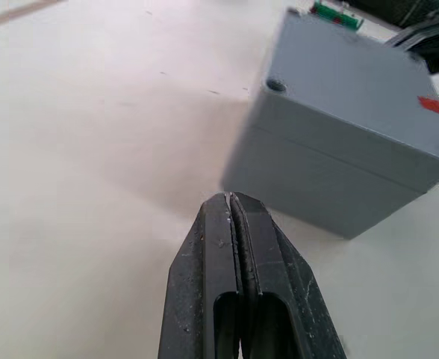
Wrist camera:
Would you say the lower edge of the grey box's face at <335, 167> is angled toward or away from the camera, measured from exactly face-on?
away

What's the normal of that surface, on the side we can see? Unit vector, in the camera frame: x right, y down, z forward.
[-0.23, 0.70, -0.68]

